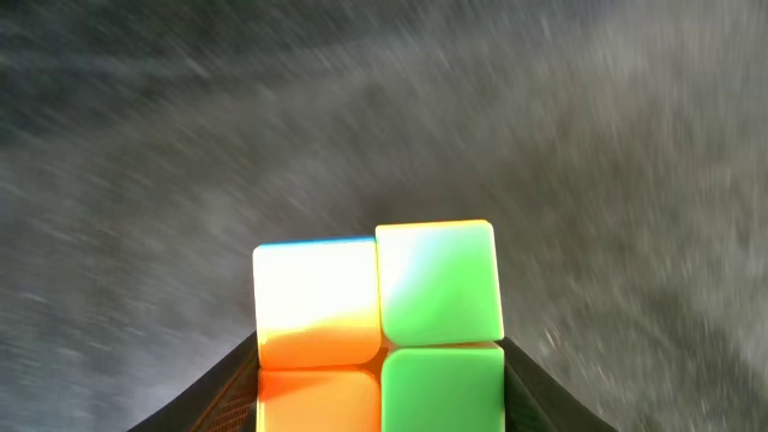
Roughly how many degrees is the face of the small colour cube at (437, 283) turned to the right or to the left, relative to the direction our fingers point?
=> Right by 2°.
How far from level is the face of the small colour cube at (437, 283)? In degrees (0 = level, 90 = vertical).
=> 2°.
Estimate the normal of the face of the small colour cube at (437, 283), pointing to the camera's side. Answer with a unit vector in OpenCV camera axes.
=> [0.03, -0.20, -0.98]
